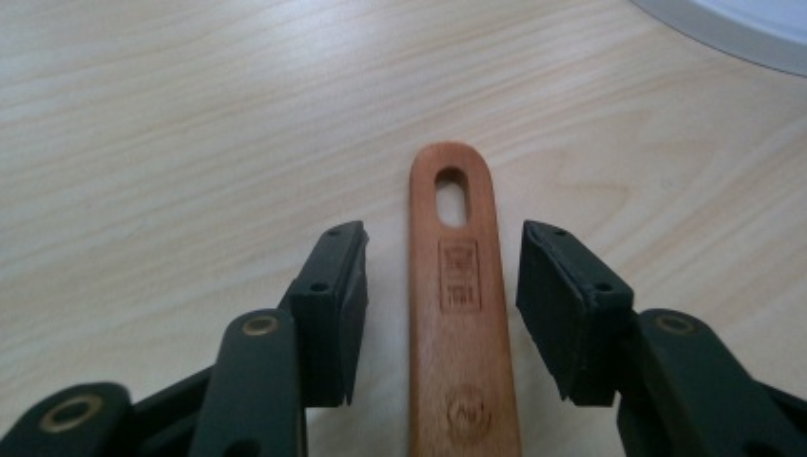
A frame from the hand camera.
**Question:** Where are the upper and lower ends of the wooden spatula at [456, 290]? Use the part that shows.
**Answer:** [449, 142] and [463, 456]

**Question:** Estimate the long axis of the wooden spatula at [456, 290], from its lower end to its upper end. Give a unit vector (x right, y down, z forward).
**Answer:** x=0.01, y=-0.89, z=0.46

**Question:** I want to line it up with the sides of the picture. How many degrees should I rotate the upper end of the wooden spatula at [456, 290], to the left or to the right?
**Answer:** Turn it to the right by 3°

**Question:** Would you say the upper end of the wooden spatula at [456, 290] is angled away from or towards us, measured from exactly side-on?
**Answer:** Away from us

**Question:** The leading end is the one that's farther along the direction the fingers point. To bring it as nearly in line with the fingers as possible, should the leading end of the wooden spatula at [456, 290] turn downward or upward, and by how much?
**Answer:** Turn it downward by 44°

